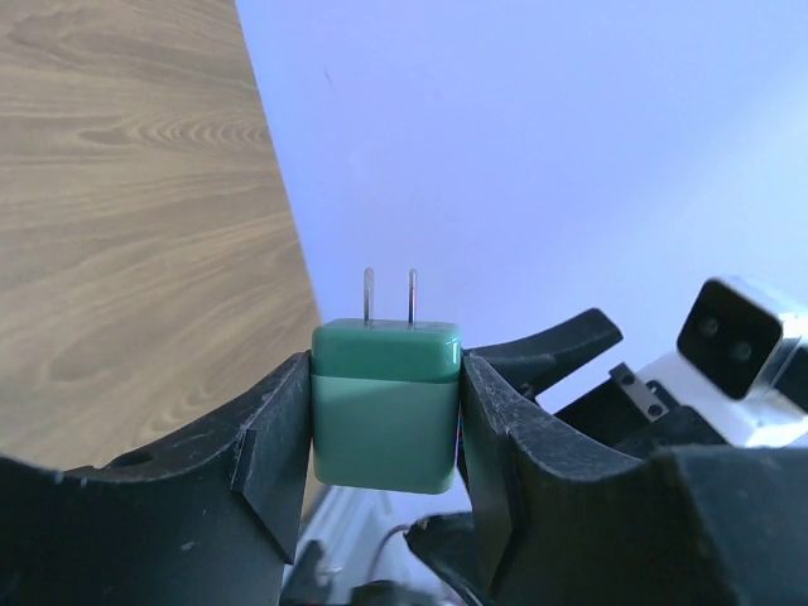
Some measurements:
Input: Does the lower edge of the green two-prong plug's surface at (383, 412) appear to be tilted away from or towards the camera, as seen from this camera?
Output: away
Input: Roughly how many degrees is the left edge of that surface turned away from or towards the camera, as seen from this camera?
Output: away by 7 degrees
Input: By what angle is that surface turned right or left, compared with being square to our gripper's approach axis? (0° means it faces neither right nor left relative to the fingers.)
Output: left by 5 degrees
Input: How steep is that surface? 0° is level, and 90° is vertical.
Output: 79 degrees
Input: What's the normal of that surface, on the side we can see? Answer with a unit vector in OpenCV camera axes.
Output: x=-0.08, y=0.11, z=-0.99
